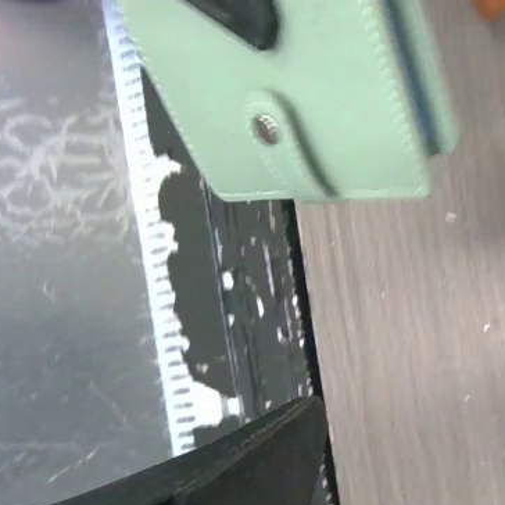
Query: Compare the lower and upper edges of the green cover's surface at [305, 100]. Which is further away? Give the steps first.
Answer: Normal (right, down, forward): (-0.73, 0.44, -0.53)
Result: The lower edge.
